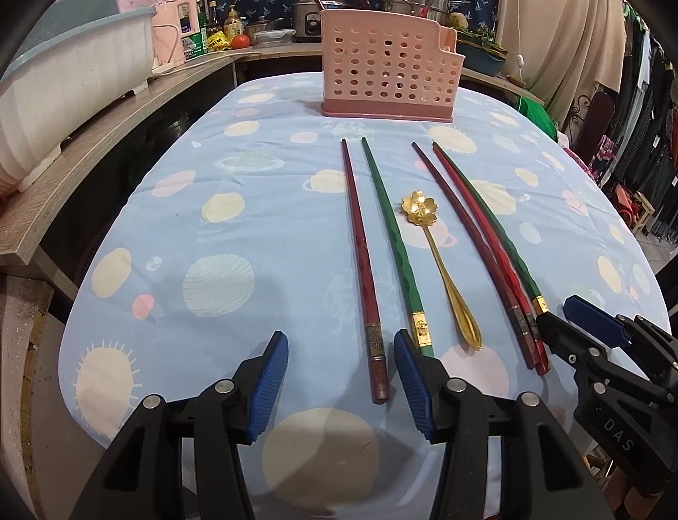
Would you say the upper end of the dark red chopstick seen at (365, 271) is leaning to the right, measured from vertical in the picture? No
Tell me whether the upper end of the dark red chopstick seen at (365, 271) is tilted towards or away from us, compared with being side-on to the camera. Away from us
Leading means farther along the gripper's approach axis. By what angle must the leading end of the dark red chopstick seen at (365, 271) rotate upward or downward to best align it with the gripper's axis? Turn it 39° downward
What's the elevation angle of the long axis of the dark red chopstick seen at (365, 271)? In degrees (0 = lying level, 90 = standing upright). 0°
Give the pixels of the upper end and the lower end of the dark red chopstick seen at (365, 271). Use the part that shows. (343, 139) and (382, 403)
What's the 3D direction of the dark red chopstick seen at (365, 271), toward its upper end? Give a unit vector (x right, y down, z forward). x=-0.07, y=-0.79, z=0.61
